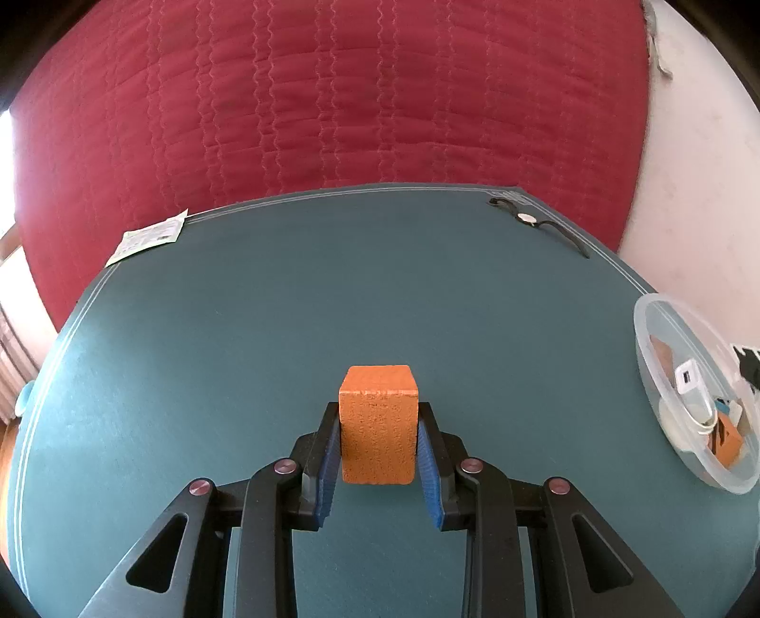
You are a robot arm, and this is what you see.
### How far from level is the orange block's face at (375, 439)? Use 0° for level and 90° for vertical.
54°

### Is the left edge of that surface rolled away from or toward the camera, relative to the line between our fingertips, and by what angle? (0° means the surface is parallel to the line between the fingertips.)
4° away

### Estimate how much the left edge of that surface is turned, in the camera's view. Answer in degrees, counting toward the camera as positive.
-5

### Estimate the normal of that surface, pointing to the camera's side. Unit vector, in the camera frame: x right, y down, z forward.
[-0.06, 0.06, -1.00]

